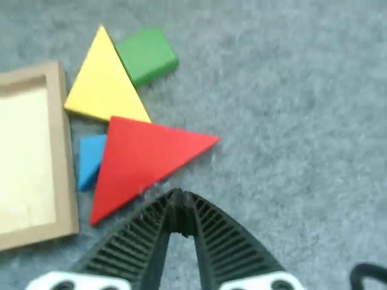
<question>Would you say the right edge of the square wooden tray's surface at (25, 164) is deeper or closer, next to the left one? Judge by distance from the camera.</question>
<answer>closer</answer>
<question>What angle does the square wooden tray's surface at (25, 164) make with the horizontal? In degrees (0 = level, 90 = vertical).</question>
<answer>0 deg</answer>
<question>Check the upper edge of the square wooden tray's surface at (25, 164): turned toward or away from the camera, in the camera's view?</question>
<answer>away from the camera</answer>
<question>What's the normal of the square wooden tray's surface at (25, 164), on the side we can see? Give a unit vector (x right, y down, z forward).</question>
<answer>x=-0.10, y=-0.29, z=-0.95</answer>
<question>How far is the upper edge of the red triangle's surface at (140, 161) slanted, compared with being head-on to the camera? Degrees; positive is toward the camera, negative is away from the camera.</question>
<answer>0</answer>
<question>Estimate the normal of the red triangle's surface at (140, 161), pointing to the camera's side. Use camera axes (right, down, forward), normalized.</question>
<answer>x=0.02, y=-0.05, z=-1.00</answer>
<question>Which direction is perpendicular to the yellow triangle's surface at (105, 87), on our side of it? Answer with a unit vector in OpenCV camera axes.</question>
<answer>x=-0.10, y=-0.29, z=-0.95</answer>
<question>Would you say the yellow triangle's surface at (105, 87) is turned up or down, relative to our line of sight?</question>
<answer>up</answer>
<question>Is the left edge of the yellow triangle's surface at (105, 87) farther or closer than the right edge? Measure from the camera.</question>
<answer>farther</answer>
